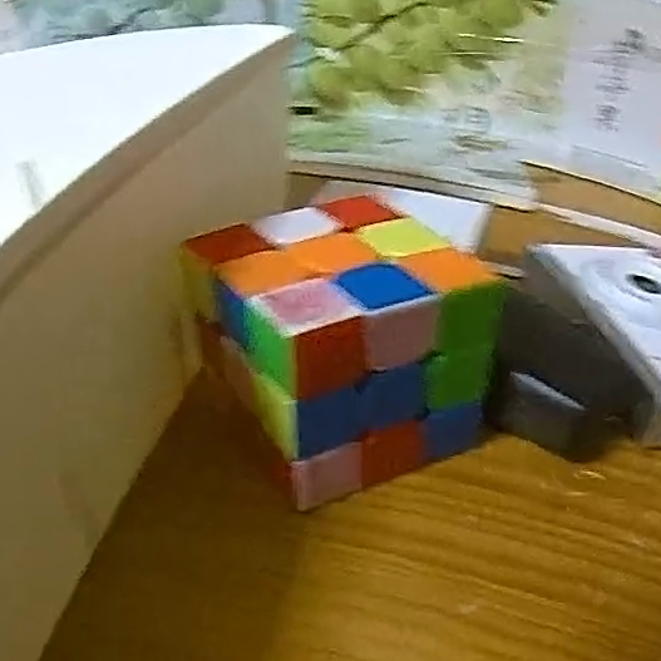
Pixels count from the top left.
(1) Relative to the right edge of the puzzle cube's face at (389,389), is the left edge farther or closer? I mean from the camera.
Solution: closer
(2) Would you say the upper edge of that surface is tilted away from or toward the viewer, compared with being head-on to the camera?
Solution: toward the viewer
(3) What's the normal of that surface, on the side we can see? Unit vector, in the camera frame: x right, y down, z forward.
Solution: [0.50, 0.47, -0.73]
